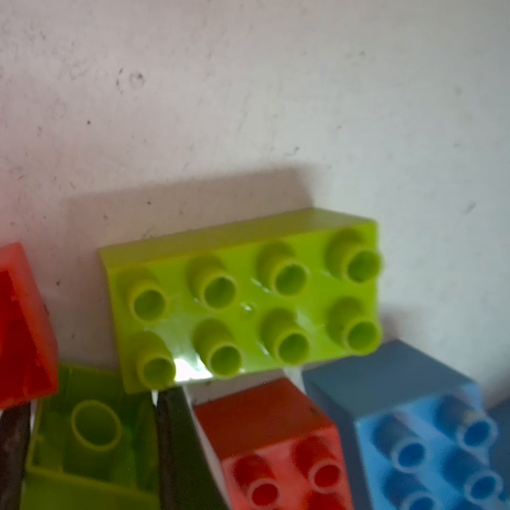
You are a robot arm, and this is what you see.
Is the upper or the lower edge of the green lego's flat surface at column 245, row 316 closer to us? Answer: Upper.
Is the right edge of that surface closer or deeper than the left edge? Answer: Deeper.
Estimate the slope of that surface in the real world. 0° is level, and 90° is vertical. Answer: 2°.
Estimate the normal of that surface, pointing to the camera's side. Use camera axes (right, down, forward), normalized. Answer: (0.52, 0.24, -0.82)
